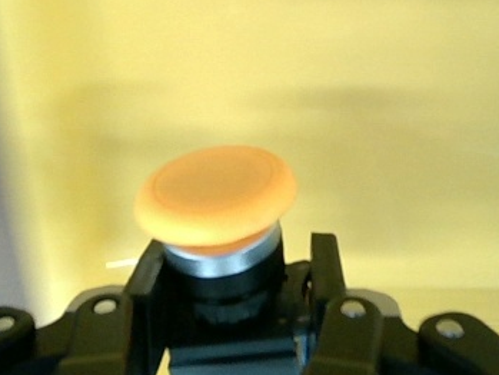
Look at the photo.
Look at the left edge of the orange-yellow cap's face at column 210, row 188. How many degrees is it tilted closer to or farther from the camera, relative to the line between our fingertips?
5° farther from the camera
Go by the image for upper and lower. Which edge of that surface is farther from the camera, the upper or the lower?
the upper edge
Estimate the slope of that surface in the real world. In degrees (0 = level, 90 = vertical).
88°
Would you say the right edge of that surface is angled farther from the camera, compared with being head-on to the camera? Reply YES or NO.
NO
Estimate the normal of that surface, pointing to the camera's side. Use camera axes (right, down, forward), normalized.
[-0.13, -0.79, -0.60]
